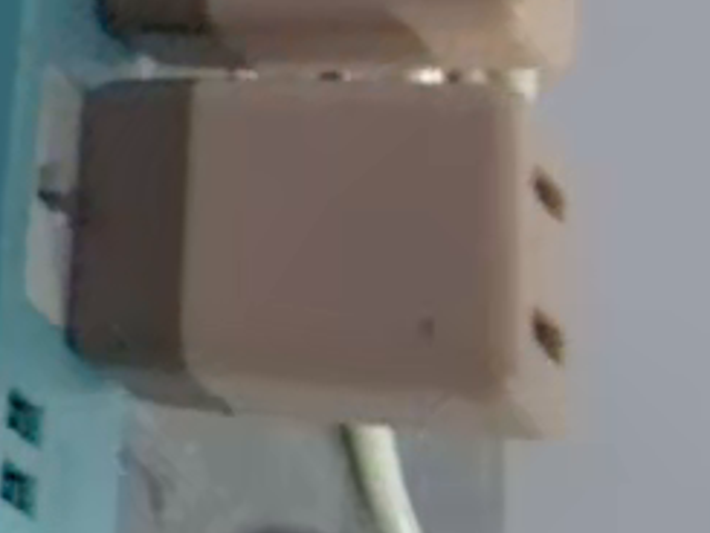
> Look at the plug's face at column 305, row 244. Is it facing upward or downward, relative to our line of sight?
Upward
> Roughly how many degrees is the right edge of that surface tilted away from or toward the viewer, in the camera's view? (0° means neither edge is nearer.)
Toward the viewer by 14°
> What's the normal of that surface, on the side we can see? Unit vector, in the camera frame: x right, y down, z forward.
x=-0.23, y=-0.27, z=-0.94
